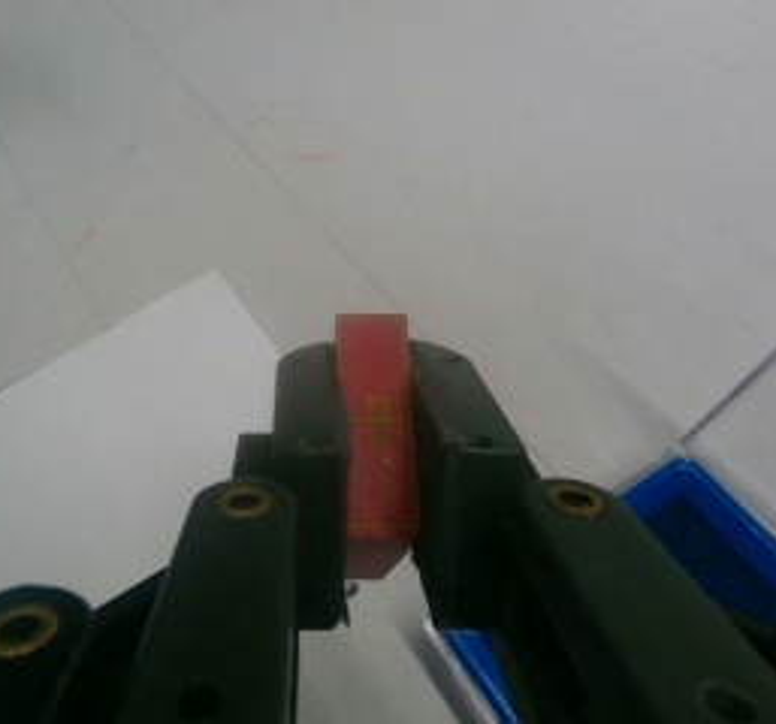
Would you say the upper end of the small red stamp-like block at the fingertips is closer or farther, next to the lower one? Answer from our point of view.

Farther.

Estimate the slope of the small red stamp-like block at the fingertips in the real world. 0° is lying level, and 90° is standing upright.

3 deg.

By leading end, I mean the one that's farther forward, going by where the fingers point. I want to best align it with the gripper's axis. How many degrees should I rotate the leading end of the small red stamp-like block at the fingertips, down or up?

Turn it down by 41 deg.

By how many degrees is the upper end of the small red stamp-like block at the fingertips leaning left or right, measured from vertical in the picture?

Left by 5 deg.

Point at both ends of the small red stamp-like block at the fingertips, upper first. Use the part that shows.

<368, 313> and <391, 577>

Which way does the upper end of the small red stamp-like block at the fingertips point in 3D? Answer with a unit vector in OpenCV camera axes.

(-0.08, -0.86, 0.51)

